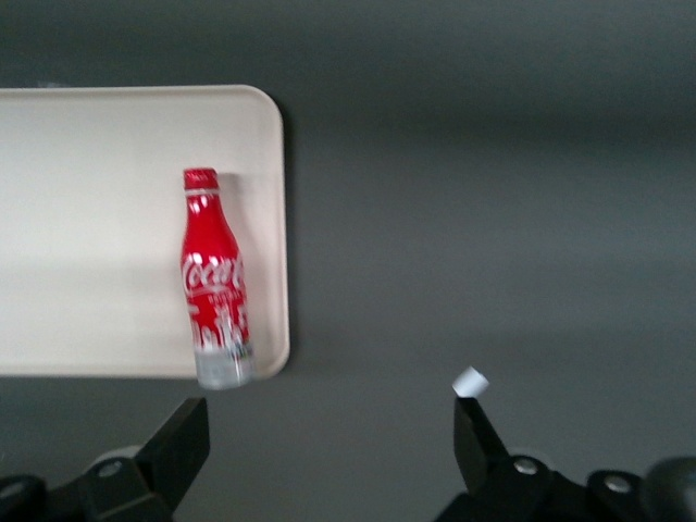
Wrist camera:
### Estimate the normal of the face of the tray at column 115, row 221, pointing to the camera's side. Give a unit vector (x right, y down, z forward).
(-0.04, 0.16, -0.99)

